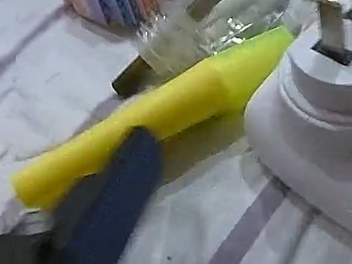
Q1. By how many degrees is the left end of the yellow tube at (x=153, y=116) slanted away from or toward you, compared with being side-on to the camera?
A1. 2° toward

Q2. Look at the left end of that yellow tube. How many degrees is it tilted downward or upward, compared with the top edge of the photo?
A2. 28° down

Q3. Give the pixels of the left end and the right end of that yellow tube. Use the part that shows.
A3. (x=13, y=190) and (x=293, y=40)

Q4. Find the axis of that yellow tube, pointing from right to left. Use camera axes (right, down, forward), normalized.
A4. [-0.87, 0.49, -0.06]

